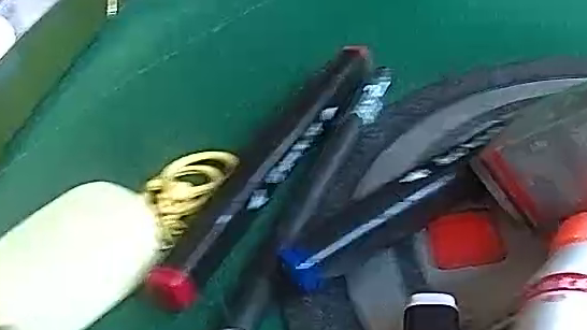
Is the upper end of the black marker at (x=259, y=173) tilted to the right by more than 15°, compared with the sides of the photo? yes
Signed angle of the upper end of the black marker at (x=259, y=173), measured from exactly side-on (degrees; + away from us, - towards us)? 46
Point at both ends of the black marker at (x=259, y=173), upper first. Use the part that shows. (x=365, y=48) and (x=161, y=305)
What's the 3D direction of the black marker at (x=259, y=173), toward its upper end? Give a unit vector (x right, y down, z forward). (0.42, -0.57, 0.70)
